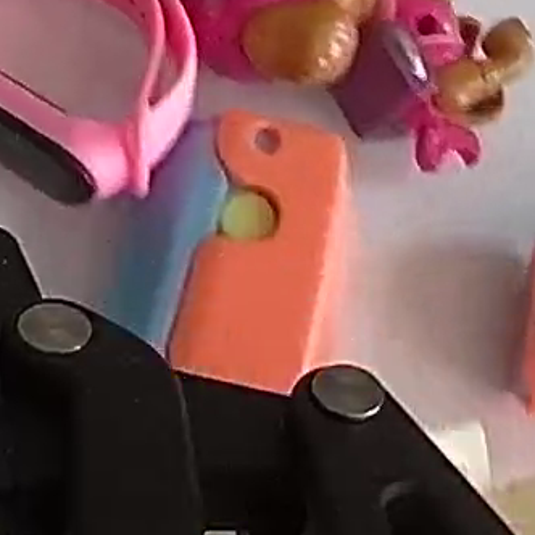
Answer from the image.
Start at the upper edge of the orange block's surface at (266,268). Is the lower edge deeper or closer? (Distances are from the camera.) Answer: closer
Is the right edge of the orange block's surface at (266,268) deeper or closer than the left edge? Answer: deeper
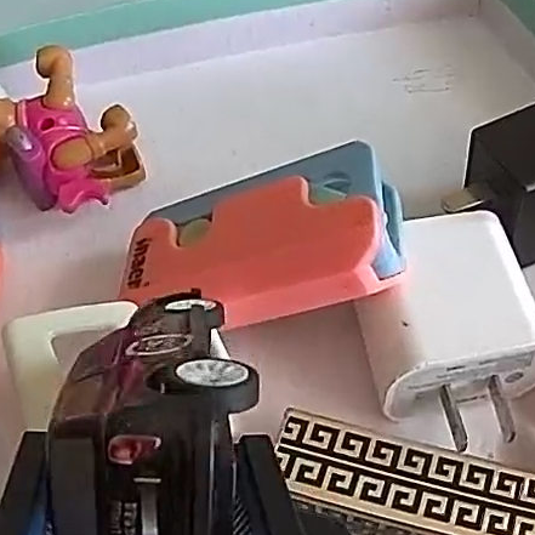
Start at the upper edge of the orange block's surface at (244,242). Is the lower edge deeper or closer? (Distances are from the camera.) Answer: closer
